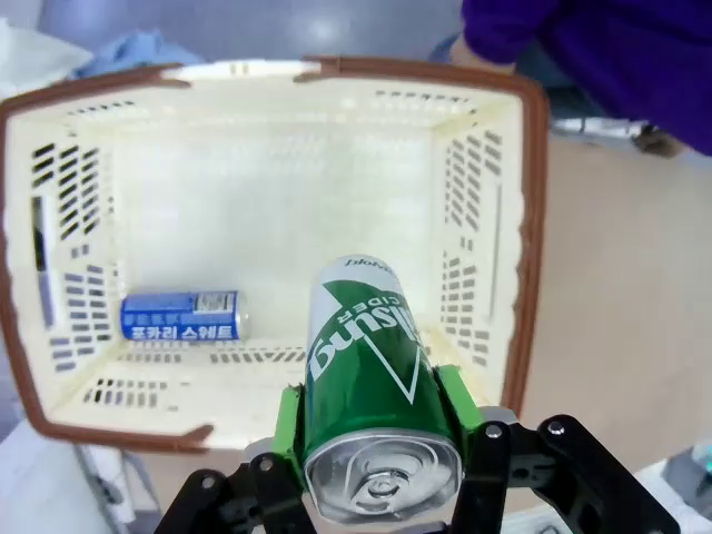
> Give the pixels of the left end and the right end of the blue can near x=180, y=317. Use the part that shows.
x=121, y=319 and x=239, y=314
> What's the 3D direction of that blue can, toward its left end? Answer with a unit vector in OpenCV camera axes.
x=-0.99, y=0.04, z=-0.12
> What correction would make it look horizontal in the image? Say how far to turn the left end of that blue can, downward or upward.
turn it 2 degrees up
